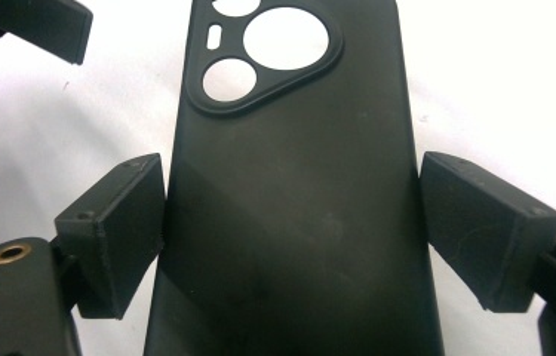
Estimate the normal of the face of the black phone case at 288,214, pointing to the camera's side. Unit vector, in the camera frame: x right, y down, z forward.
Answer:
[-0.03, -0.31, -0.95]
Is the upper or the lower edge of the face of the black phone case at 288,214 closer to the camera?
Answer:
the lower edge
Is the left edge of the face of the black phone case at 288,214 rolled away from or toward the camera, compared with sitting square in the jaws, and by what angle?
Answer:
4° away from the camera
